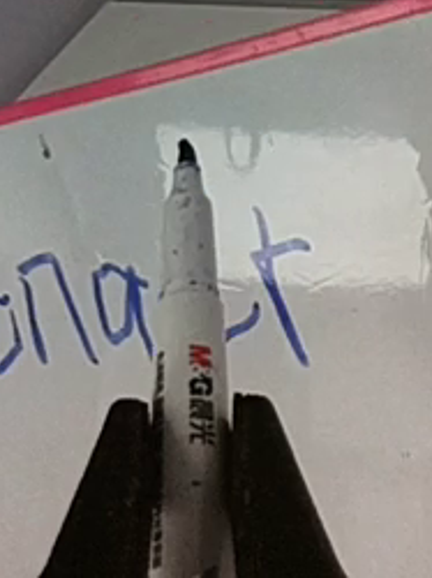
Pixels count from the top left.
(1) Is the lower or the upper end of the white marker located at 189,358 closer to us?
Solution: The lower end.
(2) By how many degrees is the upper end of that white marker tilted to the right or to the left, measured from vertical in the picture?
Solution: 1 degree to the left.
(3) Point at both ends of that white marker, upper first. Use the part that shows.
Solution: 187,139 and 191,577
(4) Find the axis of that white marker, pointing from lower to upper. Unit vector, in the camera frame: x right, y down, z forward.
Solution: x=-0.03, y=-0.64, z=0.77
